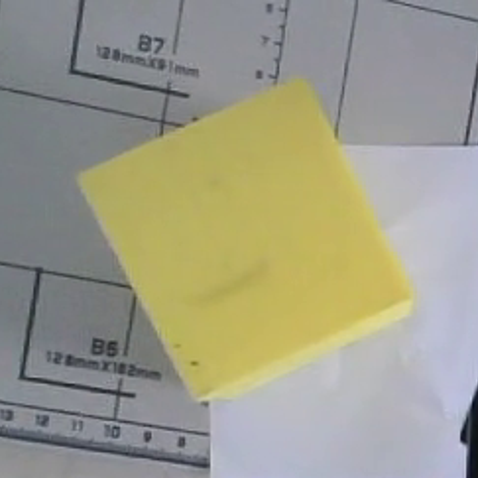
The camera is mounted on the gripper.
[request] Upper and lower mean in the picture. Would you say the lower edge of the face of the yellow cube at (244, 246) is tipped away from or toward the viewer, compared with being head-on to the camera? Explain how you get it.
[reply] Normal (right, down, forward): x=-0.18, y=-0.16, z=-0.97
Result: toward
